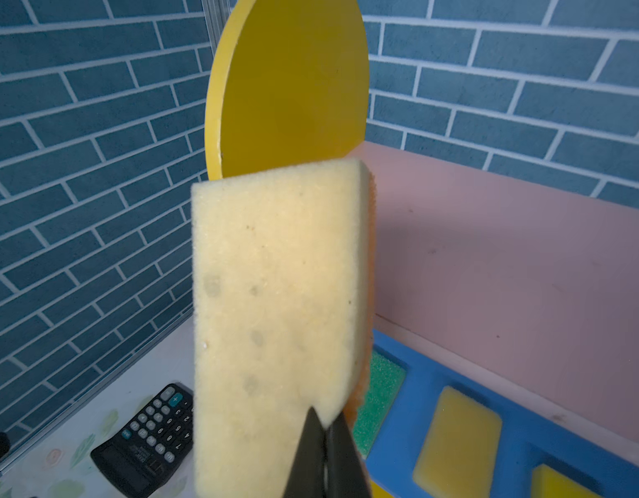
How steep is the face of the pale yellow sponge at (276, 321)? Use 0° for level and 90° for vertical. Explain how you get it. Normal (right, down, forward): x=-0.29, y=-0.09, z=-0.95
Up: x=0.01, y=-0.75, z=-0.66
Result: 46°
